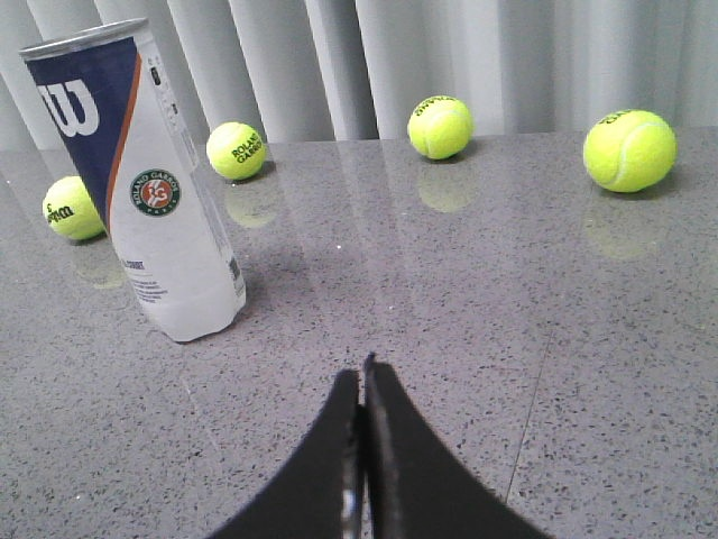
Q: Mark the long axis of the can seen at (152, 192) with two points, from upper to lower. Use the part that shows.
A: (83, 30) and (211, 334)
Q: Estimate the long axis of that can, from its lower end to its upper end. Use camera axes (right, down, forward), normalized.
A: [-0.17, -0.81, -0.56]
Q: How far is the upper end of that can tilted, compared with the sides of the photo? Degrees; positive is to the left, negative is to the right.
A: 23
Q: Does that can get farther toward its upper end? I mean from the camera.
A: No.
